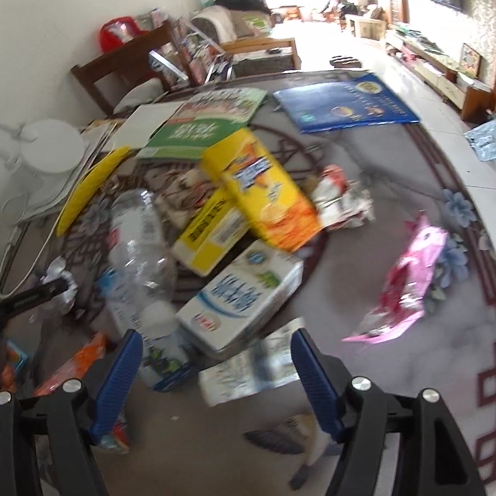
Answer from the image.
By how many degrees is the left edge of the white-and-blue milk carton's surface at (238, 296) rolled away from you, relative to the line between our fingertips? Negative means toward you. 10
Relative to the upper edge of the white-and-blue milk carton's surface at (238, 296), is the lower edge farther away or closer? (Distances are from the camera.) closer
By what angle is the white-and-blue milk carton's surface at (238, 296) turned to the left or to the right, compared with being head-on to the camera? 7 degrees to the left
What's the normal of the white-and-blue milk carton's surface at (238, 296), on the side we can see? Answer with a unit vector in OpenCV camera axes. x=-0.09, y=-0.71, z=-0.70
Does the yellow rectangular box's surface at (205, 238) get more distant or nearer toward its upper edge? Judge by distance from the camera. more distant
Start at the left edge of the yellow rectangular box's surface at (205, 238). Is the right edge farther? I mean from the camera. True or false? false
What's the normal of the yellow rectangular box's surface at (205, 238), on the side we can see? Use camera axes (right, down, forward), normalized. x=-0.15, y=-0.50, z=-0.85
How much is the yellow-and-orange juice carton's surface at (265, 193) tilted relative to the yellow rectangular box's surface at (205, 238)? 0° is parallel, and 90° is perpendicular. 33 degrees
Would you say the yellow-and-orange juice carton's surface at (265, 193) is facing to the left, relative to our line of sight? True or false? false
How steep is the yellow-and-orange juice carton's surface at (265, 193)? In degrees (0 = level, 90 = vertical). 36 degrees
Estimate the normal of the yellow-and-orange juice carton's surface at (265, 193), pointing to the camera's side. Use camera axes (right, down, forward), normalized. x=0.22, y=-0.08, z=-0.97
